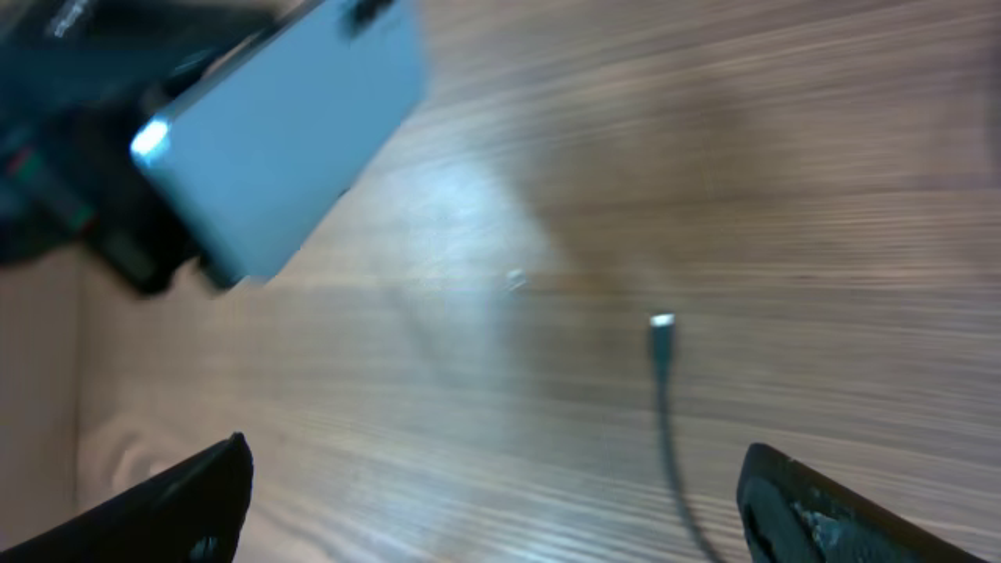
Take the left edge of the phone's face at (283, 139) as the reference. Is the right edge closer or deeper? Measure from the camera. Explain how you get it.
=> Normal (right, down, forward): x=0.91, y=0.22, z=-0.36
Result: deeper
